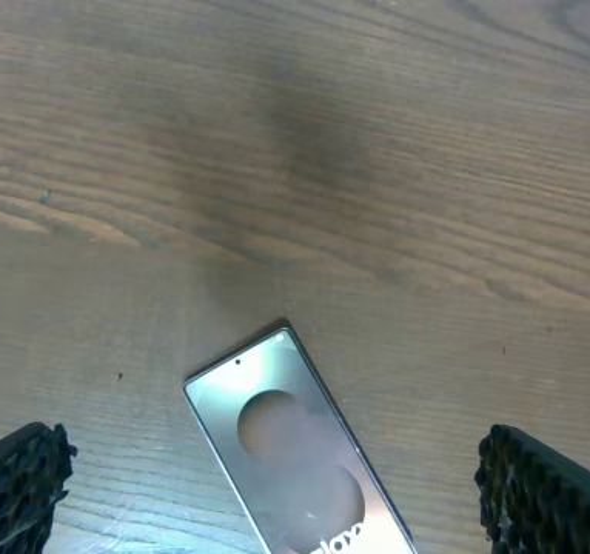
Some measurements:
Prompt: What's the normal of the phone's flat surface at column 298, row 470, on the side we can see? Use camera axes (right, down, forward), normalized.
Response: [0.14, -0.19, -0.97]

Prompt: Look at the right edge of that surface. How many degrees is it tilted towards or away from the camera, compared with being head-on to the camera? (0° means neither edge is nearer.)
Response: 8 deg away.

